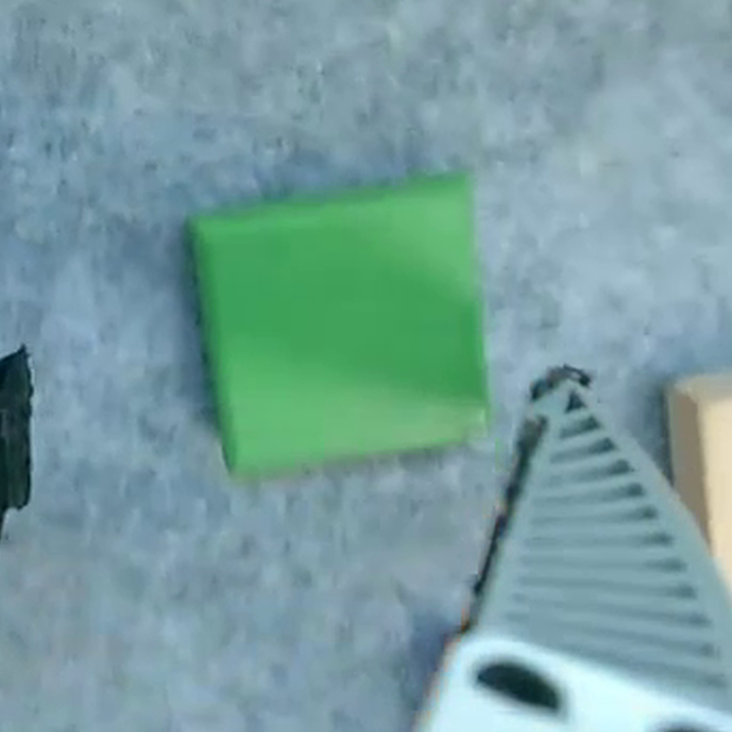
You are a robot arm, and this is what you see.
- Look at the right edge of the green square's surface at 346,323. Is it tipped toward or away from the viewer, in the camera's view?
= away
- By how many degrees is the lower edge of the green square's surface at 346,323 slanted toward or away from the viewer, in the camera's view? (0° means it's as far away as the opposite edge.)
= 20 deg away
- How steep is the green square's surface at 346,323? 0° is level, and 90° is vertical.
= 1 deg
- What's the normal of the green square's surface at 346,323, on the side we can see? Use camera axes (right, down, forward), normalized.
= (0.24, 0.37, -0.90)
